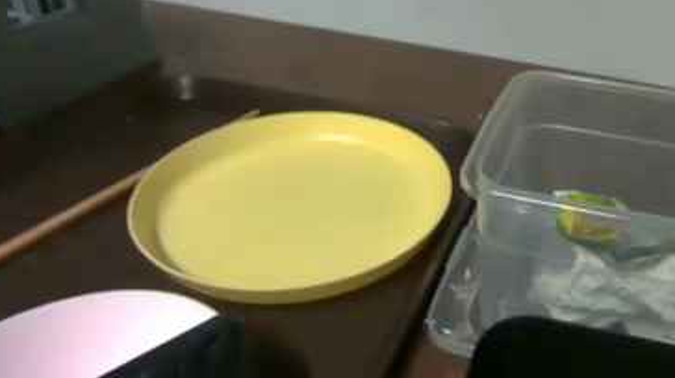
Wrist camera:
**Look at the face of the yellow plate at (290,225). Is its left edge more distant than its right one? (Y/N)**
Y

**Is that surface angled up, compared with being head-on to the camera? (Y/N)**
Y

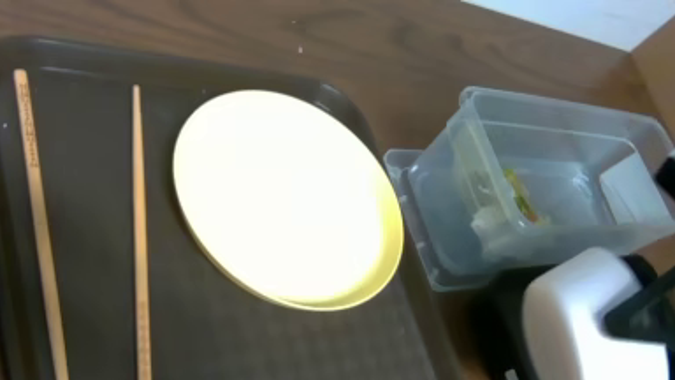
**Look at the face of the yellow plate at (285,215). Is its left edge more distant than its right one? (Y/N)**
N

